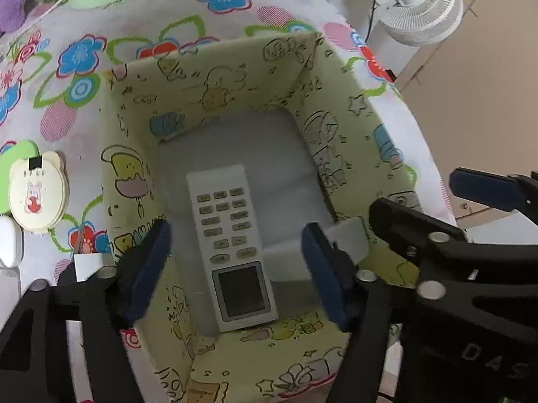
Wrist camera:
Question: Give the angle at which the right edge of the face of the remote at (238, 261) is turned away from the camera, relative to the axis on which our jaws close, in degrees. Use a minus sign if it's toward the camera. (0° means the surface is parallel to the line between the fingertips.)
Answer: 2

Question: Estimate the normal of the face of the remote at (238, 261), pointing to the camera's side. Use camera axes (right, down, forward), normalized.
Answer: x=0.19, y=-0.15, z=-0.97

